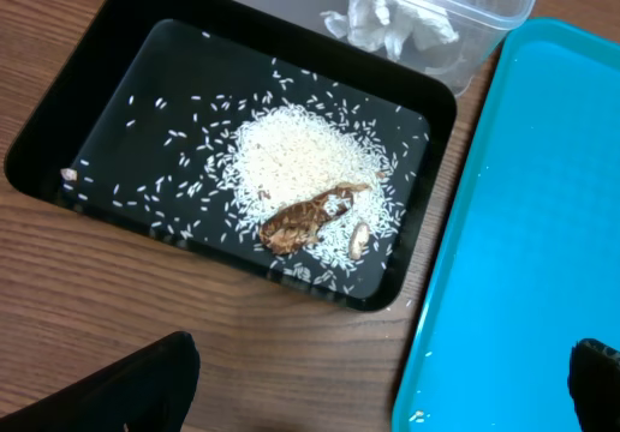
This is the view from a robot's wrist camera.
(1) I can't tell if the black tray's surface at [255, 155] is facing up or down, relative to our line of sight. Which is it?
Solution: up
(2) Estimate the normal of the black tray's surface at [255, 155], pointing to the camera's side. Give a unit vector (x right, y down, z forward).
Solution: x=-0.04, y=-0.21, z=-0.98
